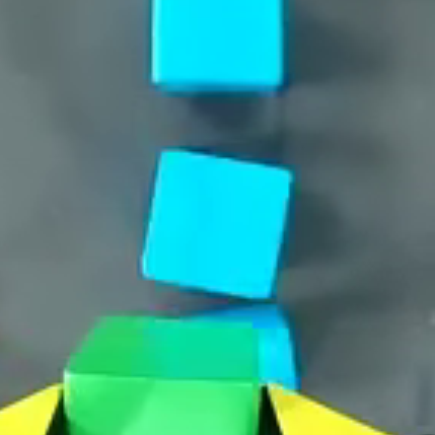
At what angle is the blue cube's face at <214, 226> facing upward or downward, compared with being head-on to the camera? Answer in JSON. {"direction": "down", "degrees": 6}
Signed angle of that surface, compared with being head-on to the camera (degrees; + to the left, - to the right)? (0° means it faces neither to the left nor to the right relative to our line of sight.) 0
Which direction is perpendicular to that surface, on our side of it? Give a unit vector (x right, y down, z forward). [0.01, 0.09, -1.00]
